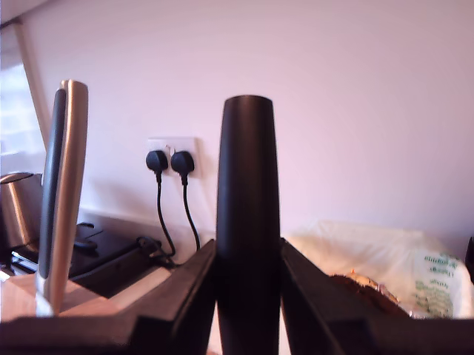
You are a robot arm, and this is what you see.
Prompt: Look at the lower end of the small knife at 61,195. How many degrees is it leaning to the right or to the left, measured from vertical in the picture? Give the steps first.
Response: Ends: lower 46,316; upper 75,81
Result: 7 degrees left

